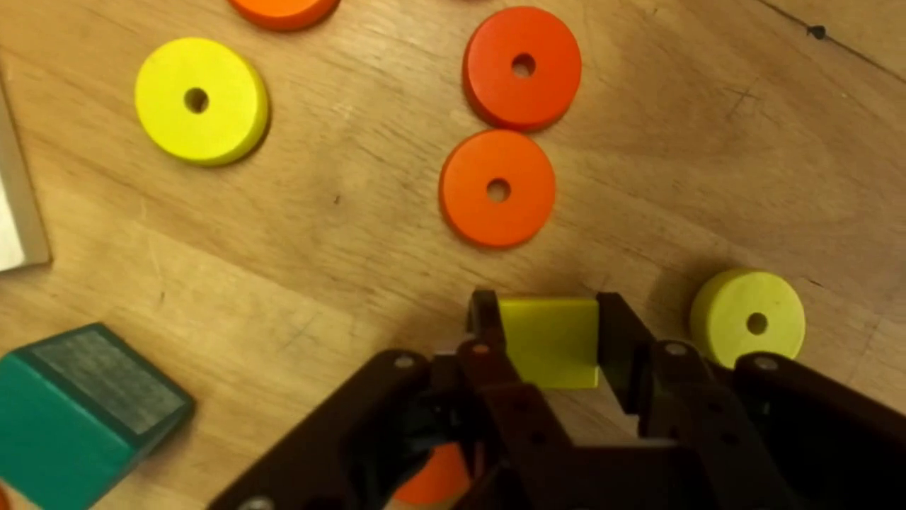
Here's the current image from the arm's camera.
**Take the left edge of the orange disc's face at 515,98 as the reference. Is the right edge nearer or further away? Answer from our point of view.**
further away

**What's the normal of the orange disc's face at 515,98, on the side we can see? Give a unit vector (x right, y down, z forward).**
(0.07, 0.06, -1.00)

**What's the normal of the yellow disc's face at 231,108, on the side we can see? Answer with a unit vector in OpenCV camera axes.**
(0.08, 0.07, -0.99)

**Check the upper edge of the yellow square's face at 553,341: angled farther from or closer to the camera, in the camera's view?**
closer

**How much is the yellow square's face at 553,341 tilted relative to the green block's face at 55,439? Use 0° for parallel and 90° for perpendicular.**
8°

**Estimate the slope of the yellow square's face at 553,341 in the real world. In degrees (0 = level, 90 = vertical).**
8°

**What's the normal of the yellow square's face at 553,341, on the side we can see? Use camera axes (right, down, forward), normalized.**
(0.02, 0.19, -0.98)

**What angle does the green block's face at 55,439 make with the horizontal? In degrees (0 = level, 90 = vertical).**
1°

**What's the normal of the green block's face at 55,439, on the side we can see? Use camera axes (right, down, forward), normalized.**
(0.08, 0.06, -0.99)

